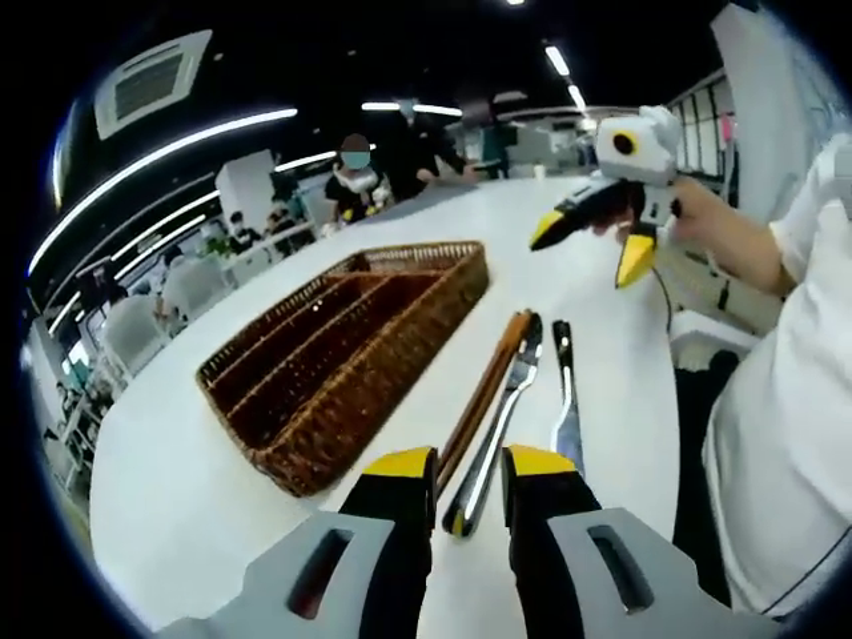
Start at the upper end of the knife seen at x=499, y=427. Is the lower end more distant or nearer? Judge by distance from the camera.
Nearer.

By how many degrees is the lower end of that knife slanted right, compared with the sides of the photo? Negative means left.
-23

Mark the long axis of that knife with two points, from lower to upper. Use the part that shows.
x=450, y=534 and x=541, y=315

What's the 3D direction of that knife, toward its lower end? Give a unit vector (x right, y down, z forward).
x=-0.49, y=0.54, z=-0.69

